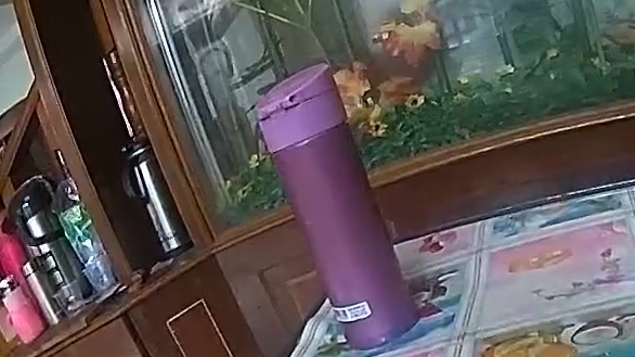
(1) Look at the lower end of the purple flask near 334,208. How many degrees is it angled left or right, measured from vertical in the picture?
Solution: 20° right
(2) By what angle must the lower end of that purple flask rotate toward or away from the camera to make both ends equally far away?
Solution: Turn it 10° toward the camera
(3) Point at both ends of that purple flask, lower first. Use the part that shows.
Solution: 385,343 and 289,74
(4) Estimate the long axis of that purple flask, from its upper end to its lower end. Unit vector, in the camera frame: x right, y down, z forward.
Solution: (0.36, 0.93, 0.12)
